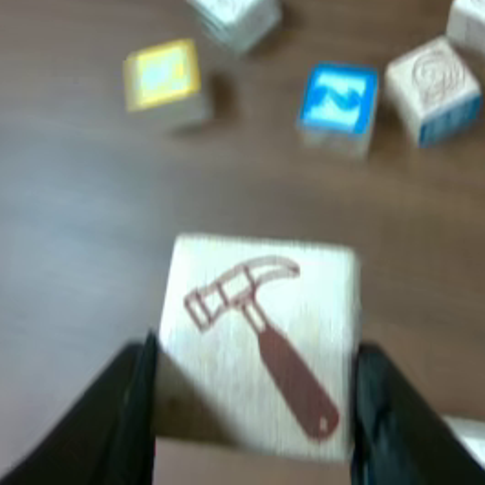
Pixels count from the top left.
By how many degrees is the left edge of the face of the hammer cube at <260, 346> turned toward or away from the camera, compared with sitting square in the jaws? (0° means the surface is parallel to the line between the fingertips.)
3° away.
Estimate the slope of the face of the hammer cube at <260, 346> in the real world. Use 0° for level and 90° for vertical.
8°.
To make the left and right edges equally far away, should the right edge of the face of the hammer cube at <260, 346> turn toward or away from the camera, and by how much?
Turn it 2° away from the camera.
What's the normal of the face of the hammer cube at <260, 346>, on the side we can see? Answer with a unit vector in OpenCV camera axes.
[-0.07, -0.27, -0.96]
